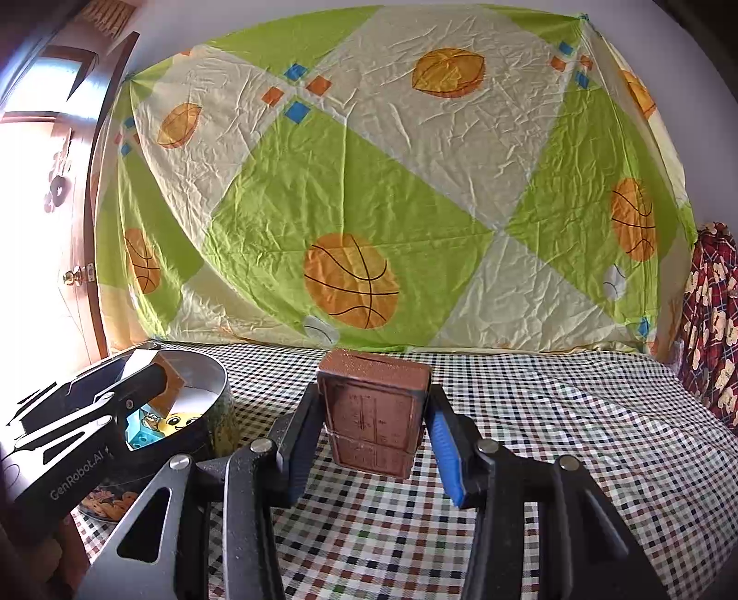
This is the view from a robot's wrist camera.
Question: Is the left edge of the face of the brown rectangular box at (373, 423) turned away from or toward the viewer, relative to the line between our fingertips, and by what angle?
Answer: 13° away

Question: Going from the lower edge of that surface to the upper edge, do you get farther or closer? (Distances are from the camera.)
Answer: Closer

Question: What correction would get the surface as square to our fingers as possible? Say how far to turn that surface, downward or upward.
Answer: Turn it 9° up

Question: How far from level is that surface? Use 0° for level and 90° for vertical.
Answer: 82°

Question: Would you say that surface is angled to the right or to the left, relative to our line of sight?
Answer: Left

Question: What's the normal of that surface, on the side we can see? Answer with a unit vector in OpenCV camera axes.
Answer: x=-0.23, y=0.34, z=-0.91

